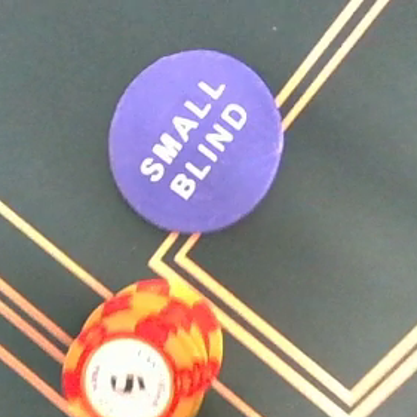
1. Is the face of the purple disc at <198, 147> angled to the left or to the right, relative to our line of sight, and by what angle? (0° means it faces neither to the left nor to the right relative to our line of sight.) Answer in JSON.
{"direction": "left", "degrees": 7}
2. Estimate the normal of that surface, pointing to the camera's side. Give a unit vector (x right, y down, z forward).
[-0.10, 0.04, -0.99]
